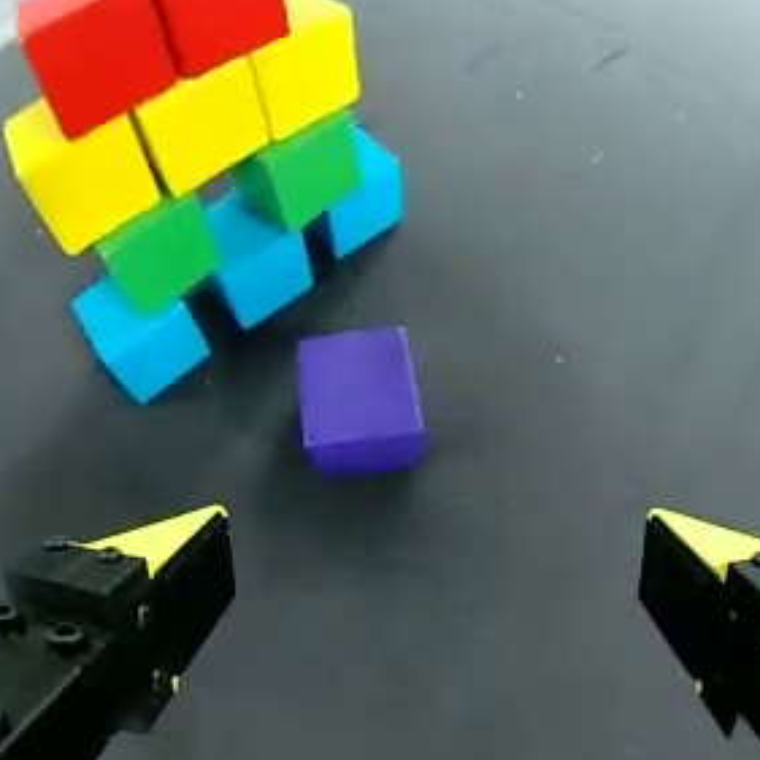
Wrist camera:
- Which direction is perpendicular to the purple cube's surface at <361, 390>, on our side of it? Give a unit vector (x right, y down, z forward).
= [-0.04, -0.42, -0.91]
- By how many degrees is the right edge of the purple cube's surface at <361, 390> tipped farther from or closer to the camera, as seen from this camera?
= closer by 4°
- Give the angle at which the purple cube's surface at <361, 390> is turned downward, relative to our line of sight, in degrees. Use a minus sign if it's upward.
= -24
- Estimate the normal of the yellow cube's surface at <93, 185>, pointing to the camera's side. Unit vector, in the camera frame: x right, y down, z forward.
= [0.59, 0.68, -0.42]
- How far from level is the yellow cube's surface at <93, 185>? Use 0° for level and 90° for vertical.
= 86°
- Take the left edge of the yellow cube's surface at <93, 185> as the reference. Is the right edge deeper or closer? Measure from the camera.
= deeper
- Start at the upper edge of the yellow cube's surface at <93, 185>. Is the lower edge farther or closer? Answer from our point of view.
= farther
